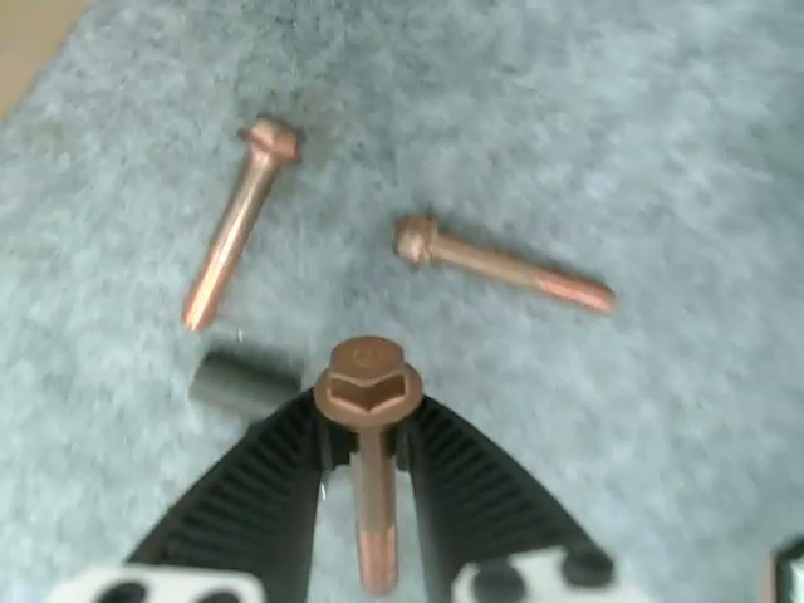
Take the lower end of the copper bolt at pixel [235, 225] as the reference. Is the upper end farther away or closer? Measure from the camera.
Closer
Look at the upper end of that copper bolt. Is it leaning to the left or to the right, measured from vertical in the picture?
To the right
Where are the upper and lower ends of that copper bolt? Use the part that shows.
[281, 122] and [190, 329]
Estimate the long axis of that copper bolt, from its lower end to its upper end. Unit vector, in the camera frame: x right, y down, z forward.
[0.48, -0.80, -0.35]
